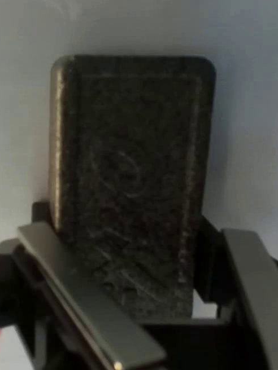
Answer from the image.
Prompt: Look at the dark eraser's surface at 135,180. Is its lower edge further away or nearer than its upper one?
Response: Further away

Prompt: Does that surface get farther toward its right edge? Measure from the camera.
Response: Yes

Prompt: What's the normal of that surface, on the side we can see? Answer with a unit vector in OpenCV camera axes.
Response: x=0.24, y=0.26, z=-0.93

